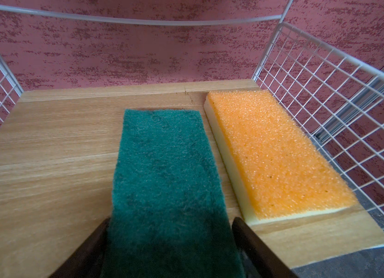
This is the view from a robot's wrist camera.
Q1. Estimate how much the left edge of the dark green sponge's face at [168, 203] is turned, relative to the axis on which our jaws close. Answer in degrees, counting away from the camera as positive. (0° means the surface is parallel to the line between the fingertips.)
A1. -2

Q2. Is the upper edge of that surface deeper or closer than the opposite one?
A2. deeper

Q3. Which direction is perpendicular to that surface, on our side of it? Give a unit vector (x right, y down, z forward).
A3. x=0.15, y=-0.63, z=-0.76

